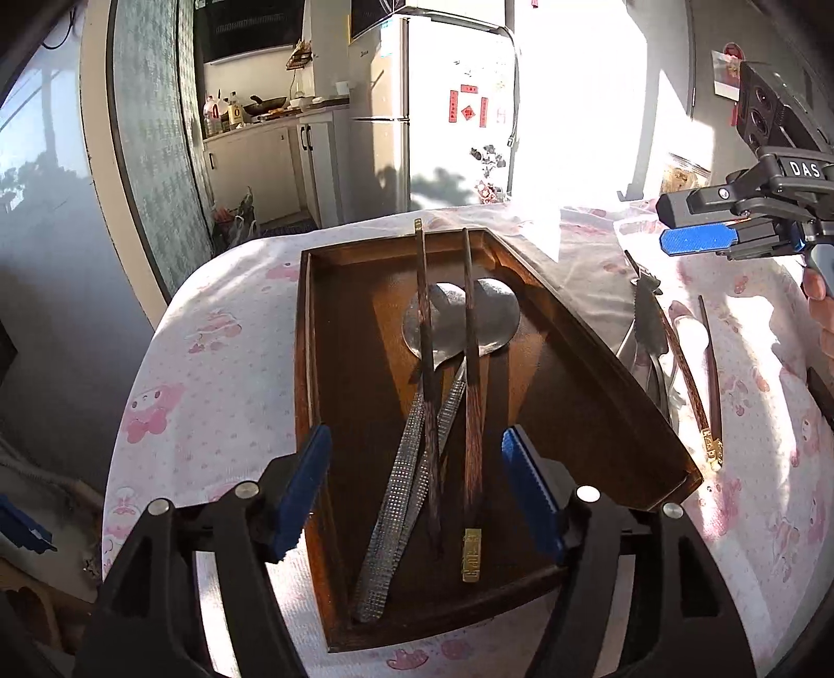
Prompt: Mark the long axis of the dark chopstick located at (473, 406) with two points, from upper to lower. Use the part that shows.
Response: (466, 228) and (468, 582)

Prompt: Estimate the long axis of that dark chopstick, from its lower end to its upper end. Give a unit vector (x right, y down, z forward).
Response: [0.08, -0.78, 0.63]

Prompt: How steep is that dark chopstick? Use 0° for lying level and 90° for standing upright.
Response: 9°

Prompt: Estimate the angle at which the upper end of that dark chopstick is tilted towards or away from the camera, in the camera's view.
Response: Away from the camera by 38°

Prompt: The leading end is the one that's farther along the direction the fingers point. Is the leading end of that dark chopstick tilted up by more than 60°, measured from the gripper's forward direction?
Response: No

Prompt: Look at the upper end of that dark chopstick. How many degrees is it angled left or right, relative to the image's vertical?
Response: 0°

